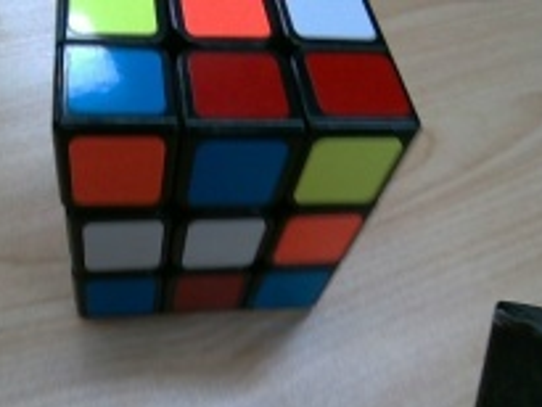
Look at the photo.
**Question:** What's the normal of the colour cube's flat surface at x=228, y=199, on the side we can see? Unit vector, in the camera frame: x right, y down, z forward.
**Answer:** [0.19, 0.75, -0.63]

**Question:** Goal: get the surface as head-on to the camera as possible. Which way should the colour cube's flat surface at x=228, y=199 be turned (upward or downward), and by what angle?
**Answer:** turn it 49 deg up

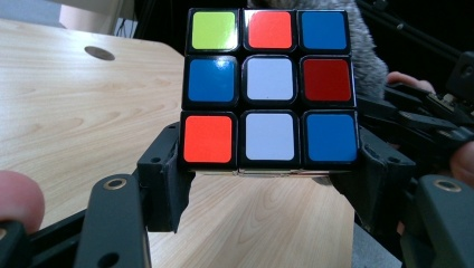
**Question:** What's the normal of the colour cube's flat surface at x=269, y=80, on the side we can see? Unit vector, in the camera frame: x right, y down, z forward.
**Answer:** [-0.03, -0.20, -0.98]

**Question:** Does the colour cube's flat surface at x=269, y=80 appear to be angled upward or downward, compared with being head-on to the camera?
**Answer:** up

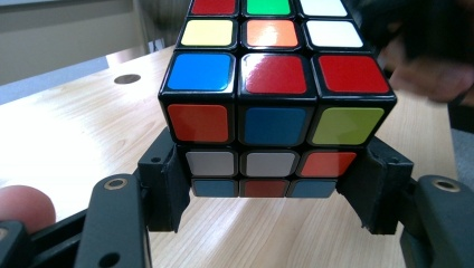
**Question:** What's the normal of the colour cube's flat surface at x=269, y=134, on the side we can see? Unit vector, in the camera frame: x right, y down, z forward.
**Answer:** [-0.03, 0.76, -0.64]

